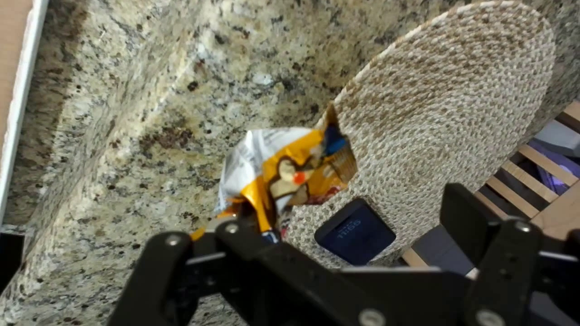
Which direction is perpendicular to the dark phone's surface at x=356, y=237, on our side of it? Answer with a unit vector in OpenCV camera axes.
x=0.41, y=0.59, z=-0.69
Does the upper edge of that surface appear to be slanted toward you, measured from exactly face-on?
yes
